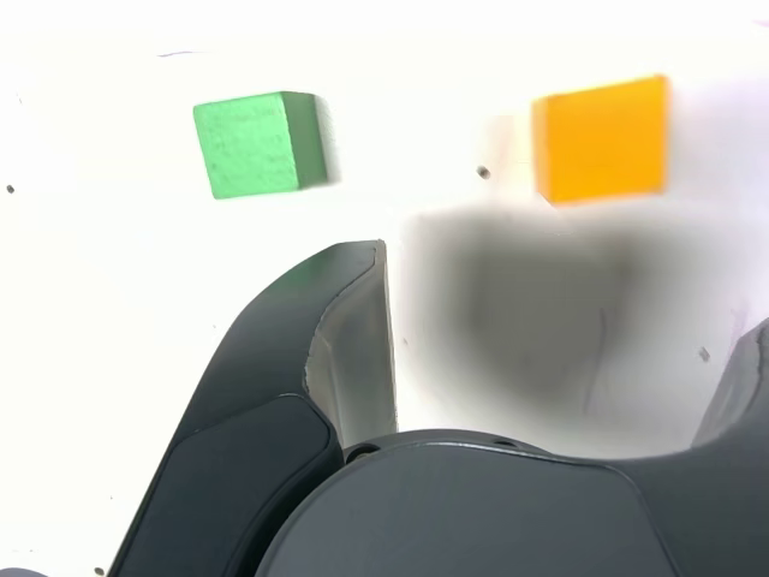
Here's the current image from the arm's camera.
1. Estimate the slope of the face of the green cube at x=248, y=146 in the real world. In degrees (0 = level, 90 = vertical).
2°.
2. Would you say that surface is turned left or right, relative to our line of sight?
Left.
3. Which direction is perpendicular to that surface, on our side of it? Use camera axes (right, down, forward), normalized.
x=-0.16, y=0.33, z=-0.93
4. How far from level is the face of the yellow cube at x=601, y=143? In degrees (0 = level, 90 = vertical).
2°.
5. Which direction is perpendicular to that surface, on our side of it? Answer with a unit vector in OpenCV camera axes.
x=-0.18, y=0.32, z=-0.93
